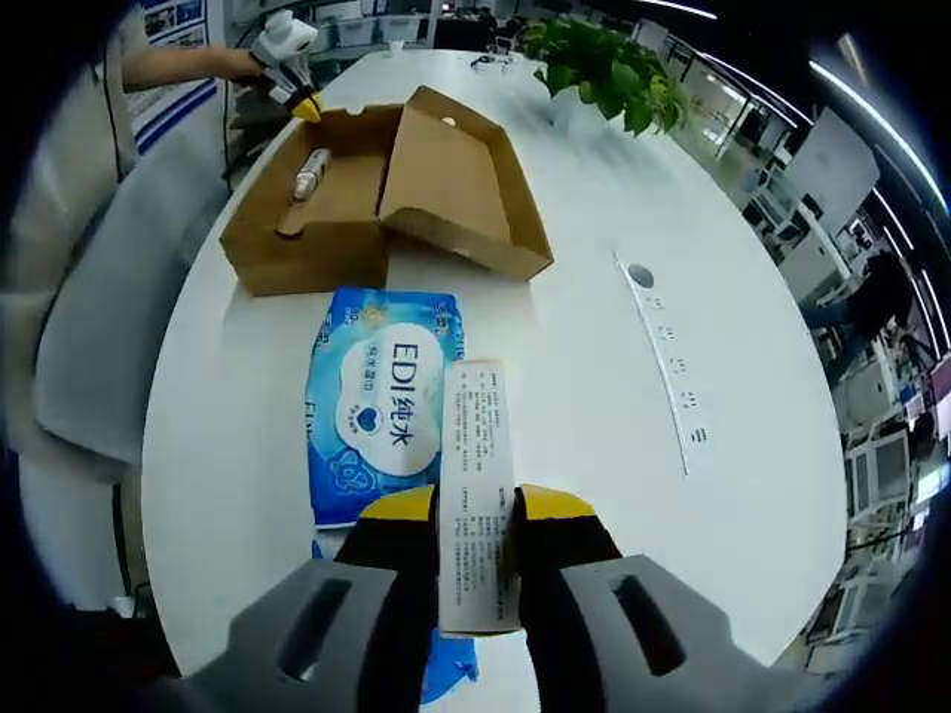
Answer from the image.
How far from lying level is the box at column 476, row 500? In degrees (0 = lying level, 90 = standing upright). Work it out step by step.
Ends: lower column 480, row 635; upper column 474, row 361
Axis, upper to lower (right, down, forward): [0.02, 0.82, -0.57]
Up: [0.13, -0.43, -0.89]
Result: 9°.
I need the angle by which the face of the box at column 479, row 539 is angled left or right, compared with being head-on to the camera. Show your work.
Normal (right, down, forward): [0.01, -0.58, -0.81]
Result: 1° right.
